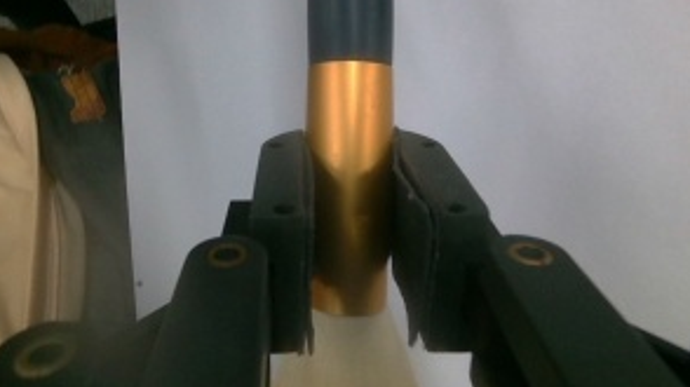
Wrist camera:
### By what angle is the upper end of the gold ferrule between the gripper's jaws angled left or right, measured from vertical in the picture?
0 deg

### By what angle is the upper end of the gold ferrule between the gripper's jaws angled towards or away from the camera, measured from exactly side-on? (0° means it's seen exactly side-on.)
Towards by 7 deg

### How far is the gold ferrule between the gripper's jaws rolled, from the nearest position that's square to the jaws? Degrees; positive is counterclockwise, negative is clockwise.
1

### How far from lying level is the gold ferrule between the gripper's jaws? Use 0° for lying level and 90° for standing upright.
20 deg

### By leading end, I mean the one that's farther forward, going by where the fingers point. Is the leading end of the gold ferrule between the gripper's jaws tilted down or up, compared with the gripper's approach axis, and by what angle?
Up by 74 deg

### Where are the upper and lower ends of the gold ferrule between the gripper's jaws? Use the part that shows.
(350, 62) and (352, 315)

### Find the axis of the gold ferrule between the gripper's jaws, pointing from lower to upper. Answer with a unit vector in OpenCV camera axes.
[0.00, -0.99, -0.13]

